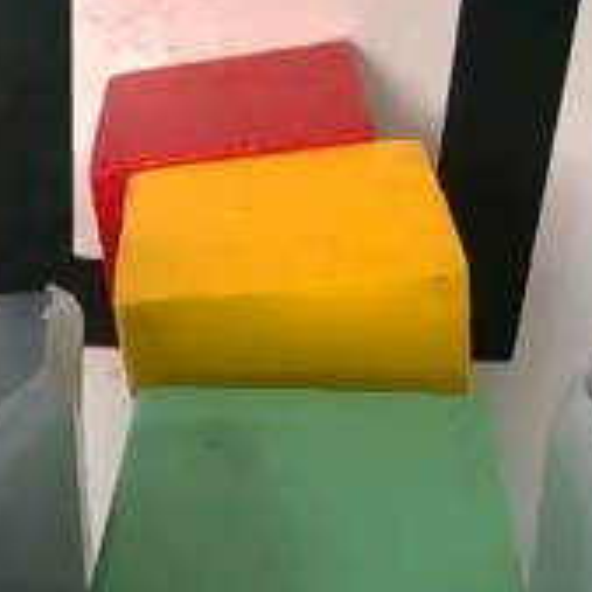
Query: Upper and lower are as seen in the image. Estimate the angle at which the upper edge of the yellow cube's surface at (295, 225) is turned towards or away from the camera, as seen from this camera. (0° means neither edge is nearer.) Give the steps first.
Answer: Normal (right, down, forward): x=-0.06, y=-0.87, z=-0.49
Result: away by 64°
